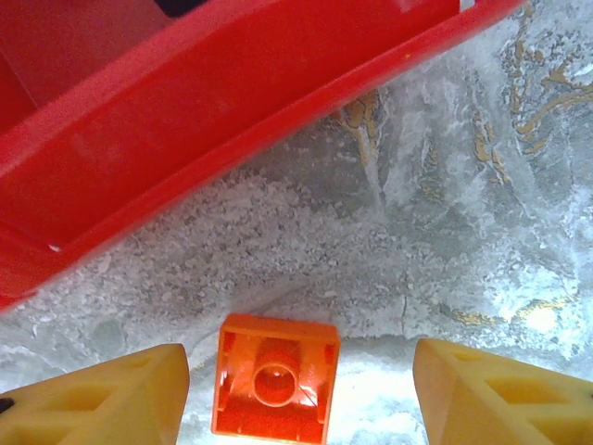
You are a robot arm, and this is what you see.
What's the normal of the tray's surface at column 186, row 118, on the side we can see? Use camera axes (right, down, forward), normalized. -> x=0.41, y=0.76, z=-0.51
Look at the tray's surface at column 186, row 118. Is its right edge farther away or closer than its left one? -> farther away
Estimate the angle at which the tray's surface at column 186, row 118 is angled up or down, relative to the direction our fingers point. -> 31° down
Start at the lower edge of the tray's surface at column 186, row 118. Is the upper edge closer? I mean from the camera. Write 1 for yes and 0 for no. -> 1
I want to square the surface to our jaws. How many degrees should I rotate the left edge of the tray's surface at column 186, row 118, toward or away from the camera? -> turn it 24° away from the camera
